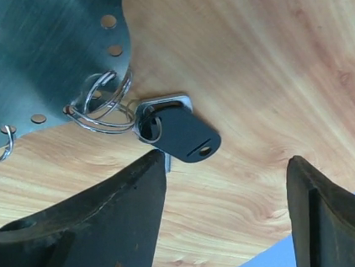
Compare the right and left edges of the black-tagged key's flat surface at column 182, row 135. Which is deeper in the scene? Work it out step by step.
Normal (right, down, forward): x=0.31, y=0.71, z=-0.63
Result: right
